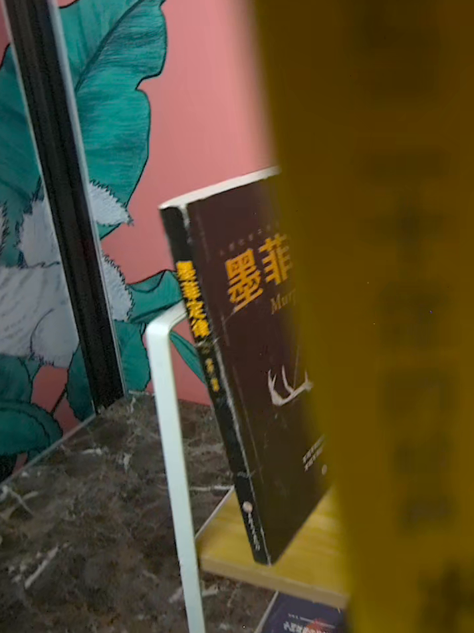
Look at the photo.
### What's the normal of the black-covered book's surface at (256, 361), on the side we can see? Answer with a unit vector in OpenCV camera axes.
(0.74, 0.05, -0.67)

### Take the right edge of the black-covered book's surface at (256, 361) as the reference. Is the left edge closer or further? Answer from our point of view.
closer

